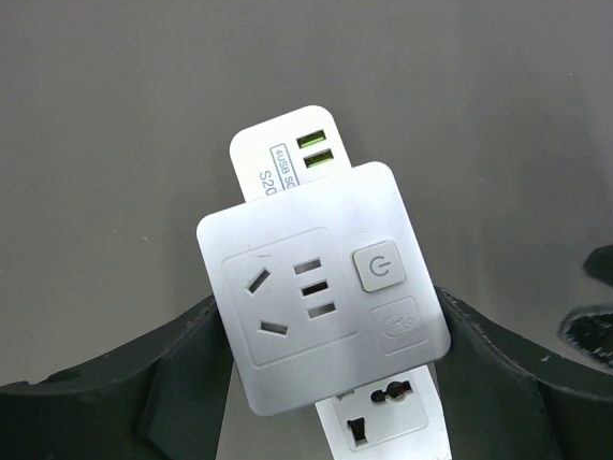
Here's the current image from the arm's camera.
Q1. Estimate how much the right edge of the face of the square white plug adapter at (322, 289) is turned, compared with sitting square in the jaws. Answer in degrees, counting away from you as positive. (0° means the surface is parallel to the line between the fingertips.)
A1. 3

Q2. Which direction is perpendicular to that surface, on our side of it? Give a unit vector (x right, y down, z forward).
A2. x=-0.03, y=-0.16, z=-0.99

